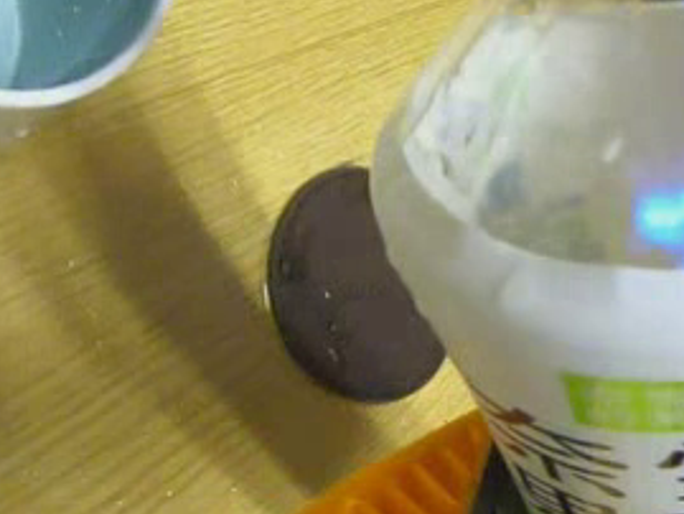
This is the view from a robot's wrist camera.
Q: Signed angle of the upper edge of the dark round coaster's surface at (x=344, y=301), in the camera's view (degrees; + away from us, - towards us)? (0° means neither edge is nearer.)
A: 6
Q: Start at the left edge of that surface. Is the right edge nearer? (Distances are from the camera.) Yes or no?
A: no
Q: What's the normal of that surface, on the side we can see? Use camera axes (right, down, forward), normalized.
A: x=0.71, y=-0.11, z=-0.70
